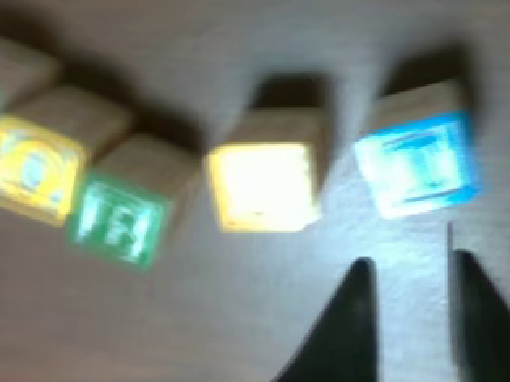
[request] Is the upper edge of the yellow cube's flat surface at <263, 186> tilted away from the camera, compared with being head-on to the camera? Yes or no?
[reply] no
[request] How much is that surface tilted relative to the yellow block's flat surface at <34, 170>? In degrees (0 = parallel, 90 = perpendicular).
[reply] 4°
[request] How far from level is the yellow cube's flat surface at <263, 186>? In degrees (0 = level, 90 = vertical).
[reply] 3°
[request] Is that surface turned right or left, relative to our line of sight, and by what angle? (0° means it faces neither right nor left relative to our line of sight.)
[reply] left by 18°
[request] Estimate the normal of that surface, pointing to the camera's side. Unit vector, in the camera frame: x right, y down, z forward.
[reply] x=-0.29, y=0.45, z=-0.84
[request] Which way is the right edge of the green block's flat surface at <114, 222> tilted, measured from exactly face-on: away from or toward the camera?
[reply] toward the camera
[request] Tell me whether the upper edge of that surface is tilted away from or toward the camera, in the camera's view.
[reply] toward the camera
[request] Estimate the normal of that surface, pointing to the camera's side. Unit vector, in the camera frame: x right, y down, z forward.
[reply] x=-0.29, y=0.49, z=-0.82
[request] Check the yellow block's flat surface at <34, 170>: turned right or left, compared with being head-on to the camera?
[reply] left
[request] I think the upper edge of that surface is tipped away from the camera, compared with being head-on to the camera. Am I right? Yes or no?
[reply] no
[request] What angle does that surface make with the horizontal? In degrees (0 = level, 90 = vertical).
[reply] 4°
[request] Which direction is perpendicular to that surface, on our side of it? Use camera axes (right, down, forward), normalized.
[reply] x=-0.36, y=0.44, z=-0.82
